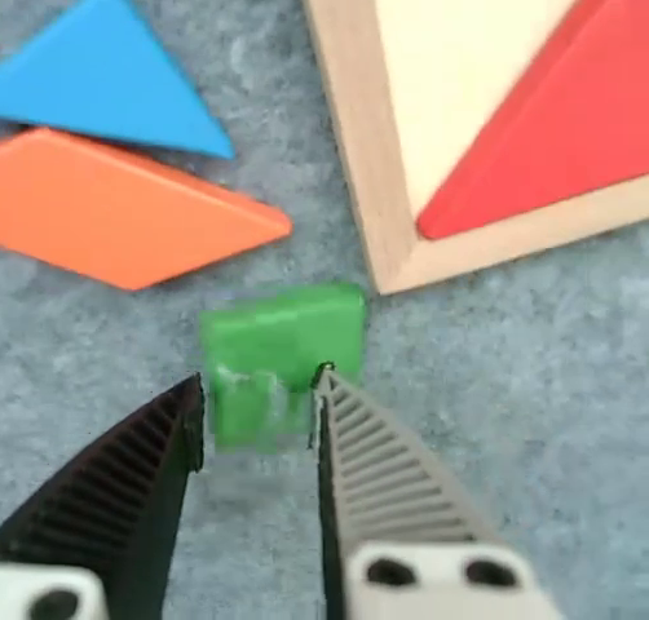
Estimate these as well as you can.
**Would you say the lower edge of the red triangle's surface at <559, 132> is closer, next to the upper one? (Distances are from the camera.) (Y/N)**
N

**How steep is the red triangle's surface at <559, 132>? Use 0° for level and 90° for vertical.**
1°

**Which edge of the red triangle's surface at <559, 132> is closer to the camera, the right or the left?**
left

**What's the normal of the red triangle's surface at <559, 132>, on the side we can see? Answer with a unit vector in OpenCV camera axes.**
[0.16, 0.54, -0.83]

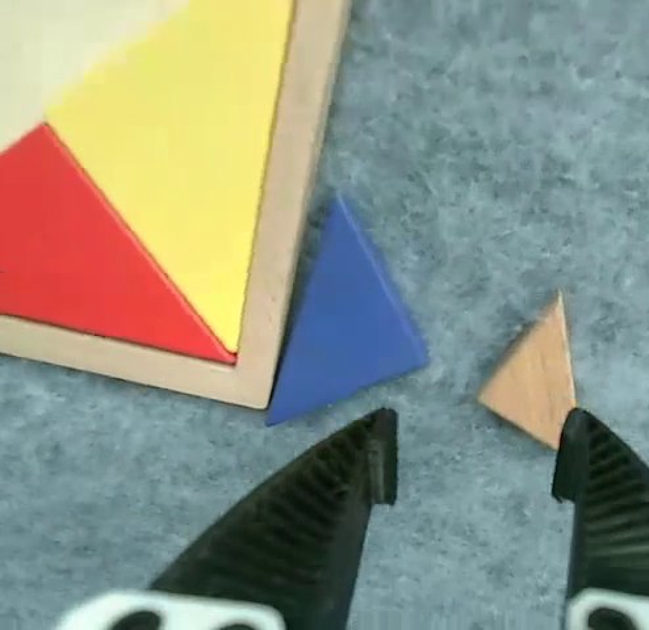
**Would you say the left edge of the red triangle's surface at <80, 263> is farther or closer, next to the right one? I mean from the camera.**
farther

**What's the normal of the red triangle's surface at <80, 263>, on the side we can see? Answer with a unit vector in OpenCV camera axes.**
[-0.21, 0.37, -0.91]

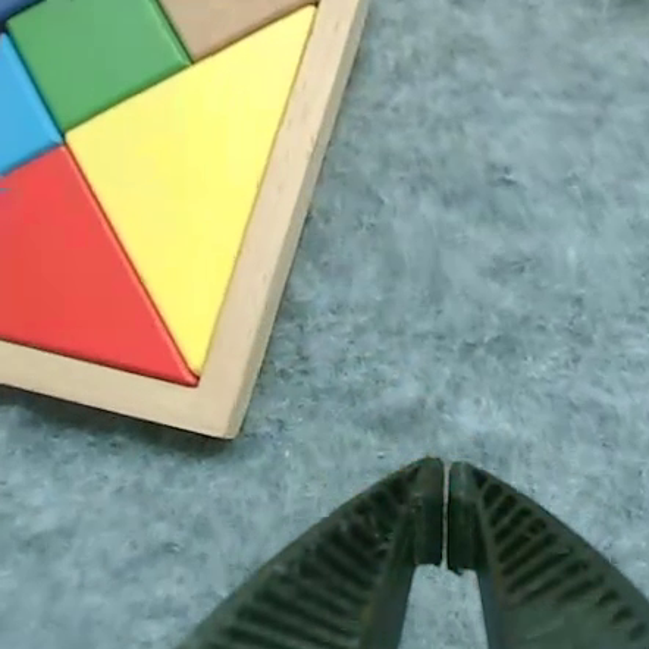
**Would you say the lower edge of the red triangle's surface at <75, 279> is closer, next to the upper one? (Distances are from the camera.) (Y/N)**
Y

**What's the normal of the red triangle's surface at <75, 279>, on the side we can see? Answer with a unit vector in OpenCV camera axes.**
[-0.26, -0.17, -0.95]

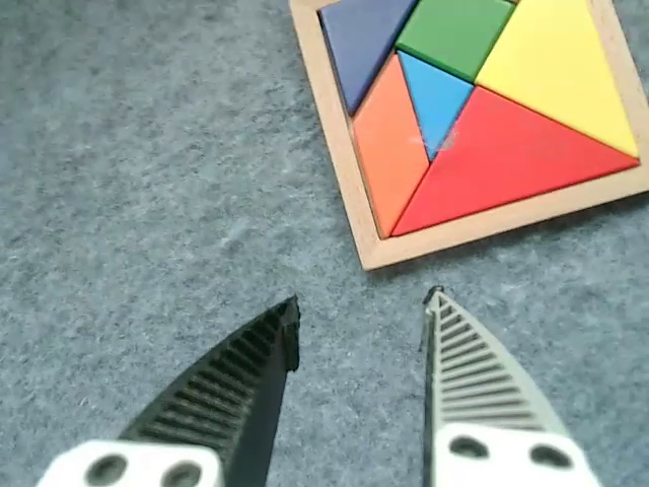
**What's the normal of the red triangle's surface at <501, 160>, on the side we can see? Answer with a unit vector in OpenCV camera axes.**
[-0.14, -0.05, -0.99]

